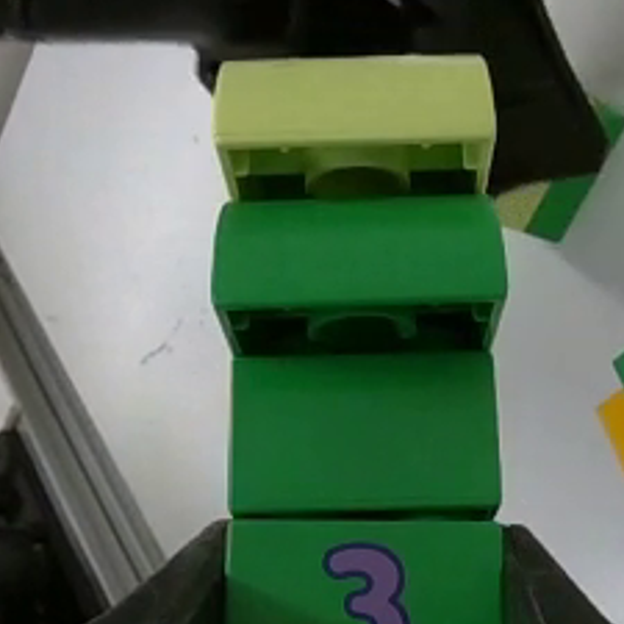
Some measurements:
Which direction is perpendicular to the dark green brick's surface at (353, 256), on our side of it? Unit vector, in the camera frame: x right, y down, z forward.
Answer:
(-0.08, -0.47, -0.88)
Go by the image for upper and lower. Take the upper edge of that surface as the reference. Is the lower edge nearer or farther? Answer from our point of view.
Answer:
nearer
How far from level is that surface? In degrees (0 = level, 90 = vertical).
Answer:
47 degrees
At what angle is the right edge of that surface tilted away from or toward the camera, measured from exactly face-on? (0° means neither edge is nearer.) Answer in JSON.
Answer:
{"direction": "toward", "degrees": 3}
